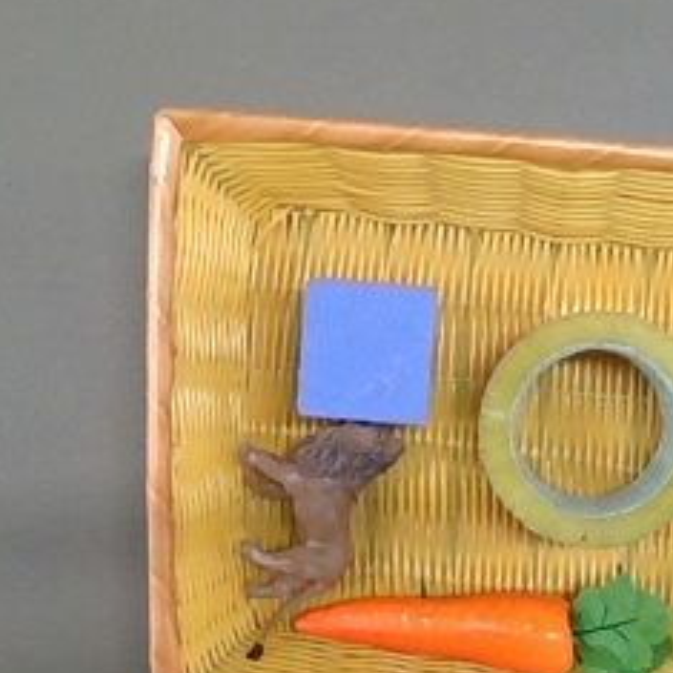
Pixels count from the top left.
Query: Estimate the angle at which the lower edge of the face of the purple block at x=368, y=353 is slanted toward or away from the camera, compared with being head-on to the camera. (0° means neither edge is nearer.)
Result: 1 deg away from the camera
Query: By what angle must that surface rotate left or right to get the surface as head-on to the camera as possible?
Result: turn it 2 deg right
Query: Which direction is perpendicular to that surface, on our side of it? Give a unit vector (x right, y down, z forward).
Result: x=-0.07, y=0.00, z=-1.00
